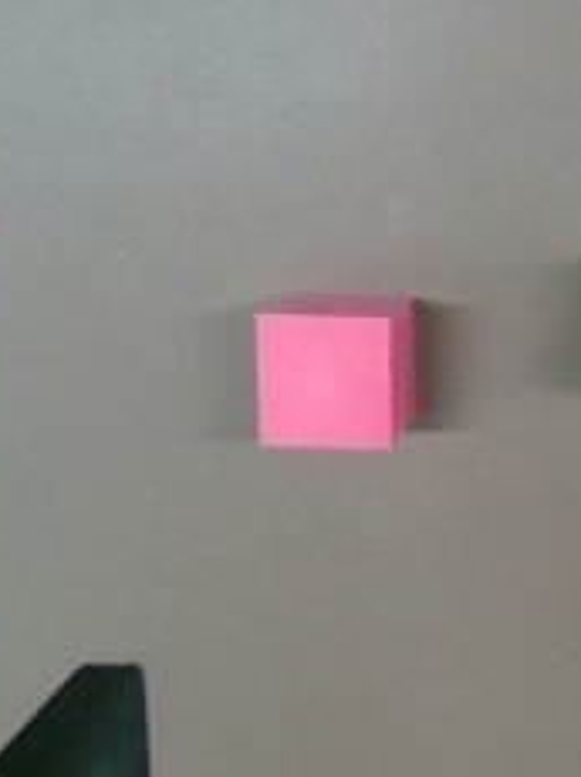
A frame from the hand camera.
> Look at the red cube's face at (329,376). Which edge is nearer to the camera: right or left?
The right edge
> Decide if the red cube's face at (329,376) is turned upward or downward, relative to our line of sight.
Downward
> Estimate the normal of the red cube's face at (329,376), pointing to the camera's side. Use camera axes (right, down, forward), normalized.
(-0.26, 0.22, -0.94)
